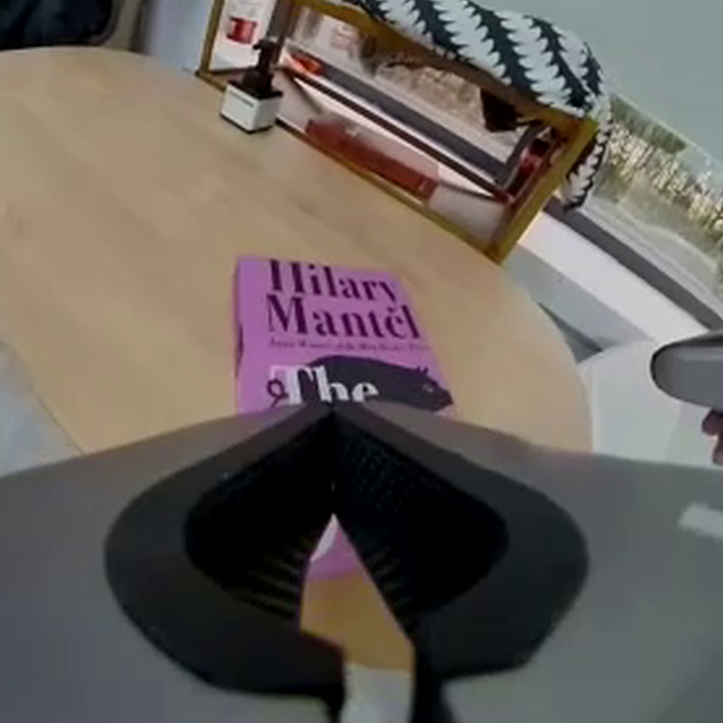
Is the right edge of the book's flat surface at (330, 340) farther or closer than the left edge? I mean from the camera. Farther
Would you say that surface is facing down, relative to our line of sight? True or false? False
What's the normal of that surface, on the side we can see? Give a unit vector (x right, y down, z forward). x=0.39, y=-0.53, z=-0.75
